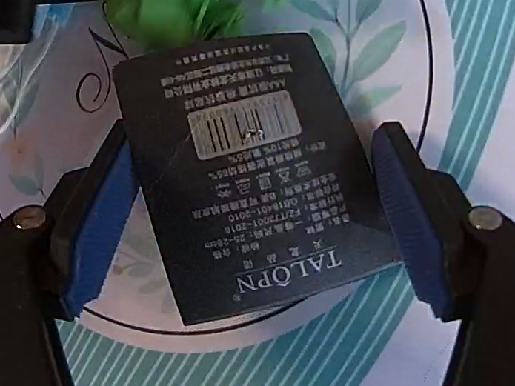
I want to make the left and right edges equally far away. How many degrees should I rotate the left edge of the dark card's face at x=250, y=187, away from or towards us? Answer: turn it 3° away from us
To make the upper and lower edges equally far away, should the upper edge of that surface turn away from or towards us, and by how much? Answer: 0°
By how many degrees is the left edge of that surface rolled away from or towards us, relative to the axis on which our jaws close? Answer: 5° towards us
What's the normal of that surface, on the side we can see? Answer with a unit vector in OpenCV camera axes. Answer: x=0.08, y=0.02, z=-1.00
